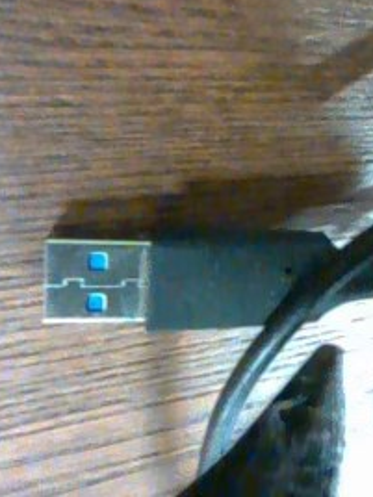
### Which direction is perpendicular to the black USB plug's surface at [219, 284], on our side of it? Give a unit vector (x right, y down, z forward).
[0.02, 0.45, -0.89]

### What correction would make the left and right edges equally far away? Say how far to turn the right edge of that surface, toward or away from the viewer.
Turn it 5° toward the viewer

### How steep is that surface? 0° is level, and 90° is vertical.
12°

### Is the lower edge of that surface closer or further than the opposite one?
Further

